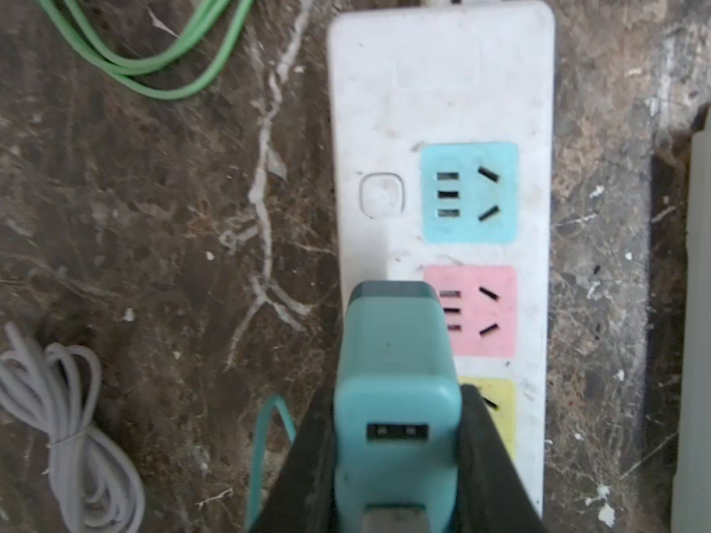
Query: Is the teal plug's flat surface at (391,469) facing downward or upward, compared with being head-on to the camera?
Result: Down.
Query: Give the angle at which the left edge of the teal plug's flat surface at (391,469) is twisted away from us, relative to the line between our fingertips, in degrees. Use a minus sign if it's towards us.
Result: 2
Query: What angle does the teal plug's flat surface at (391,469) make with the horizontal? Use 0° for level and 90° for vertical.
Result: 7°.
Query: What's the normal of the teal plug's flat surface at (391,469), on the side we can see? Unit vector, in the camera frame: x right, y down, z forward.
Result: (-0.11, 0.33, -0.94)
